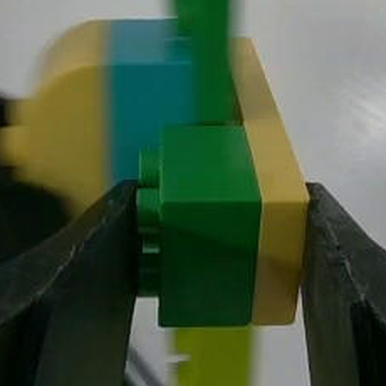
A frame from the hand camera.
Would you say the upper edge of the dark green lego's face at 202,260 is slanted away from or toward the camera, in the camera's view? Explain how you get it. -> Normal (right, down, forward): (-0.01, 0.54, -0.84)
Result: toward
